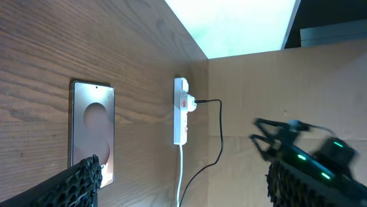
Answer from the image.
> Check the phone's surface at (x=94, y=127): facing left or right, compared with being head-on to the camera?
right
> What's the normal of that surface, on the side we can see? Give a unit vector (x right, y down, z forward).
x=0.92, y=-0.01, z=-0.39
